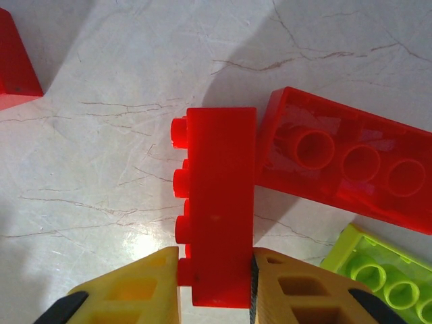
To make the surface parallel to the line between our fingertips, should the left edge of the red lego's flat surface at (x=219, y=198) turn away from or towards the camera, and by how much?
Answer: turn it 2 degrees towards the camera
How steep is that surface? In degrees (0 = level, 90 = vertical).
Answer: 3 degrees
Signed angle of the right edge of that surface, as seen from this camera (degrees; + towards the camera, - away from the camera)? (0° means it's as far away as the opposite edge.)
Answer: 2
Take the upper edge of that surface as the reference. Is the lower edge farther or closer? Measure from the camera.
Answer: farther
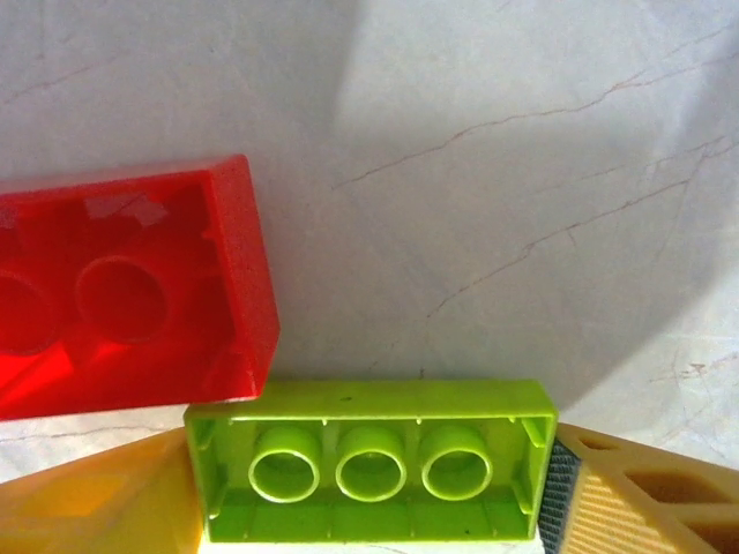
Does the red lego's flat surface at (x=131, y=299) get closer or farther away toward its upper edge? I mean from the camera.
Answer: closer
